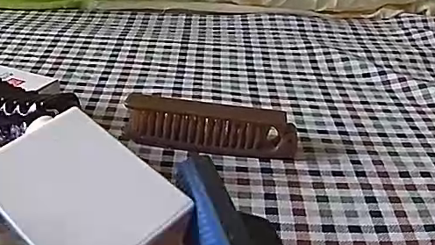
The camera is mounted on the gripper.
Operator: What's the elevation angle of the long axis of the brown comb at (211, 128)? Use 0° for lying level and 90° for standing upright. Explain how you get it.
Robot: Ends: right (298, 139); left (123, 116)
Axis, left to right (right, down, forward): x=0.99, y=0.14, z=-0.02
Up: x=0.09, y=-0.89, z=-0.45
Result: 1°
